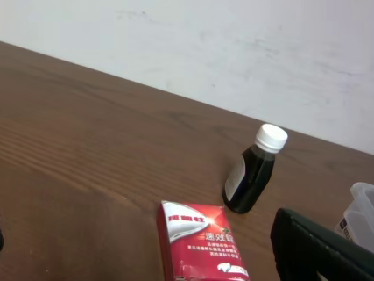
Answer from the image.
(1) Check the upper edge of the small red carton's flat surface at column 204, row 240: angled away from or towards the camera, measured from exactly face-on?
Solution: away from the camera
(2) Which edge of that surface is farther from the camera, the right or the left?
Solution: the right edge
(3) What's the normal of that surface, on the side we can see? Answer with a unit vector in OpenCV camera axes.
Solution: [0.22, -0.84, -0.50]
